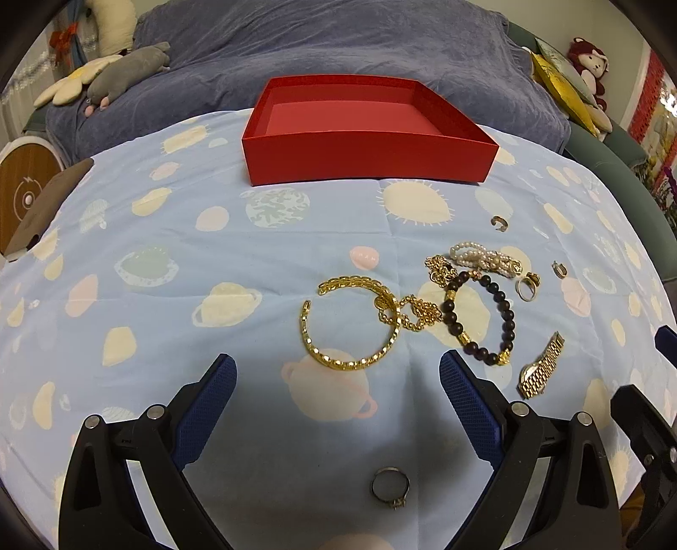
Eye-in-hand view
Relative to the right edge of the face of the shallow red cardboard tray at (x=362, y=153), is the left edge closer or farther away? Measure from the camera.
Closer
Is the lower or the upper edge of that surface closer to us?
Upper
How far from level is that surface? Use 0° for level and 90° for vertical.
90°
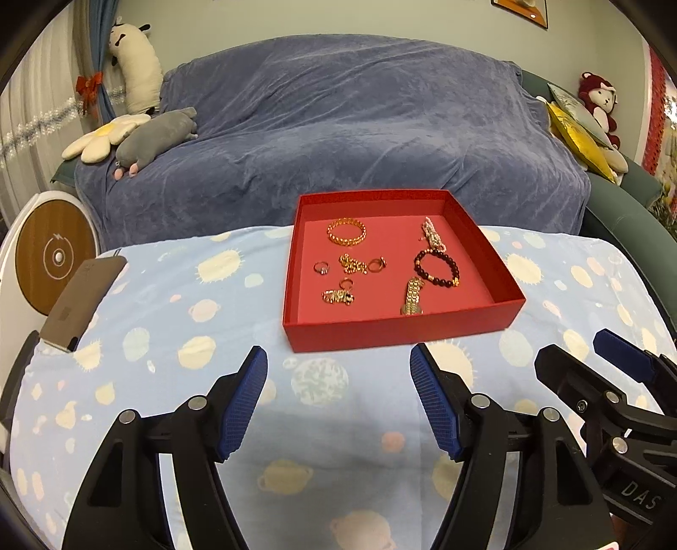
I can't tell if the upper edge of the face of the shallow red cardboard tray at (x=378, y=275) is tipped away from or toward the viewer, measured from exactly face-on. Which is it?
Away
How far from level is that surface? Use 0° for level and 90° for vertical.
2°
